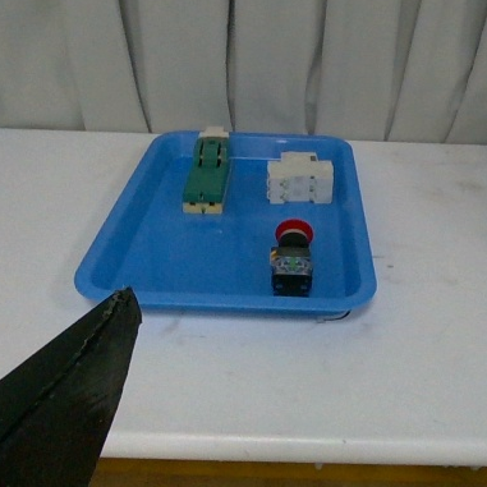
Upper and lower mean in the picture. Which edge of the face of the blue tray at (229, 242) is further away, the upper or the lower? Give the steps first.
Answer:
Normal (right, down, forward): [-0.03, -0.78, -0.62]
Result: The upper edge
